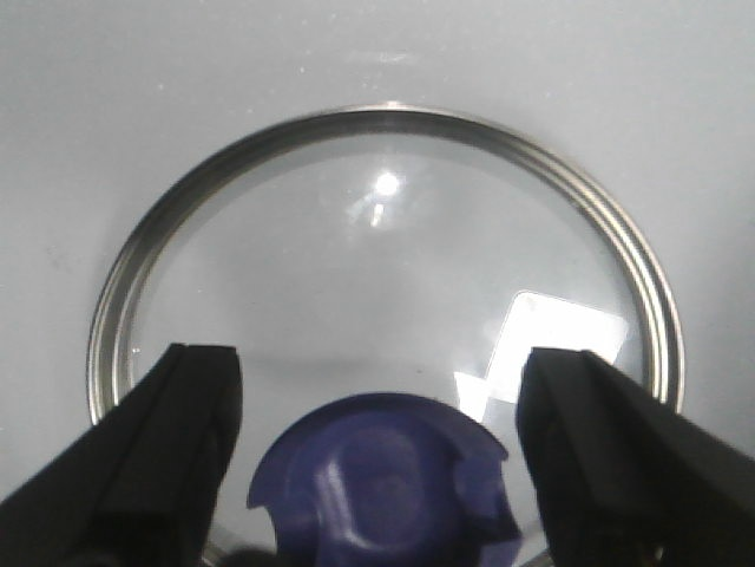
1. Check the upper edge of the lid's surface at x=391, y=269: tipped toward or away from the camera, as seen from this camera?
toward the camera
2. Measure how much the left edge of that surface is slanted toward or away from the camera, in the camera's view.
toward the camera by 1 degree
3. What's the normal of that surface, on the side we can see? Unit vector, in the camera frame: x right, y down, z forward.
(0.00, 0.32, -0.95)
